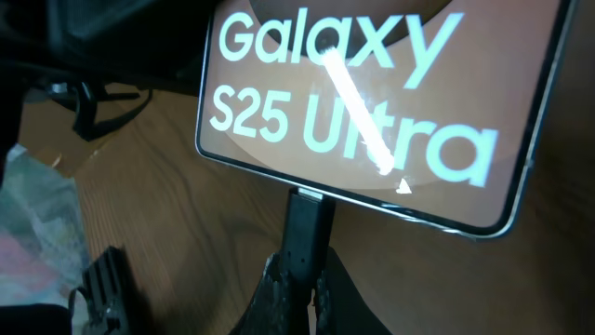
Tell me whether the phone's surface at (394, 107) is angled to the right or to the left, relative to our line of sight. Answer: left
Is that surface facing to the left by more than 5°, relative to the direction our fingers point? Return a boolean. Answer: true
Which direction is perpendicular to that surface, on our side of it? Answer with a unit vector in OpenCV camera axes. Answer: [-0.45, 0.04, -0.89]
